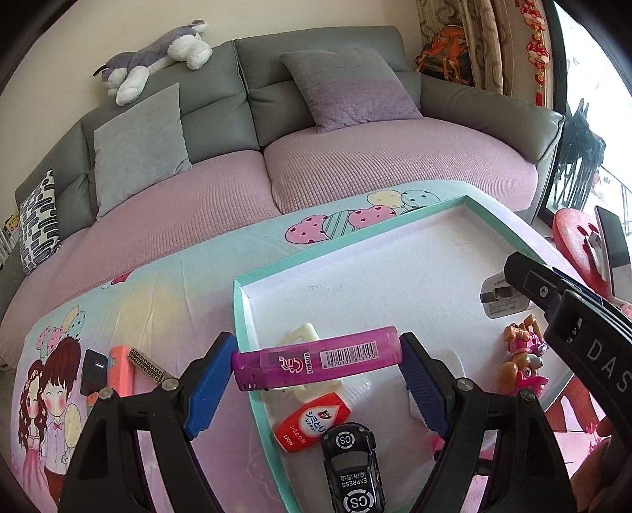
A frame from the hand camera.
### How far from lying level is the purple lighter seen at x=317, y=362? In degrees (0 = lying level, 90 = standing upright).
4°.

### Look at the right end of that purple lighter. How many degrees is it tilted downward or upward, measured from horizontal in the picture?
Up by 11°.

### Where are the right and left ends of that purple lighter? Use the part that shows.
x=400, y=342 and x=232, y=375

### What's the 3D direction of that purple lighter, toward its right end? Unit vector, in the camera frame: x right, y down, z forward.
x=0.98, y=-0.19, z=0.04

